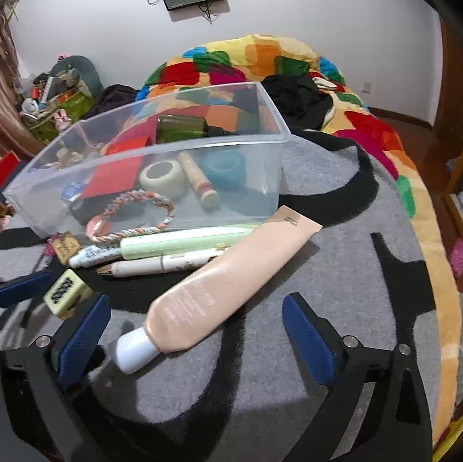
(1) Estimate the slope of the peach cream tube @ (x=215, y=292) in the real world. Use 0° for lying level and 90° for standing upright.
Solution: 2 degrees.
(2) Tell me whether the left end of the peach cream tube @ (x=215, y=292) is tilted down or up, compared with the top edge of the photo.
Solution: Down.
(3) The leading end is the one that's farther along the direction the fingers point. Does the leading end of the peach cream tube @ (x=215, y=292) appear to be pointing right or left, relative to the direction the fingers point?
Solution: Right.
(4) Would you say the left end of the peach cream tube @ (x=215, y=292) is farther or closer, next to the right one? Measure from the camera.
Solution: Closer.
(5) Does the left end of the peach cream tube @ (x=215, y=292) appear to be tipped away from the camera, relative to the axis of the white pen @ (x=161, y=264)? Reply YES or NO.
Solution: NO
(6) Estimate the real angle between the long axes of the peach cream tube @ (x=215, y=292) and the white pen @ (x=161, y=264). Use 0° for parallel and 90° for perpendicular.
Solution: 33 degrees.
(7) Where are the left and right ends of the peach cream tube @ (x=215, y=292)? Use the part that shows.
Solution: (x=115, y=363) and (x=308, y=210)
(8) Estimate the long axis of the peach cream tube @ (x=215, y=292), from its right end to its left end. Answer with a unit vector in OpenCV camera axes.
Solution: [-0.74, 0.56, -0.37]
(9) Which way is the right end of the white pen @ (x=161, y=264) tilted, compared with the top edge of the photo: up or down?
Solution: Up.
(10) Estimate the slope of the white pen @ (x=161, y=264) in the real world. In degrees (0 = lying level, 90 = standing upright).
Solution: 2 degrees.
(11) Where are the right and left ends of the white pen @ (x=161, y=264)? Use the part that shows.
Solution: (x=225, y=254) and (x=97, y=273)
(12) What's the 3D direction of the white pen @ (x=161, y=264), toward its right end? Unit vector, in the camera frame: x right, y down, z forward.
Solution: [0.98, -0.17, 0.03]
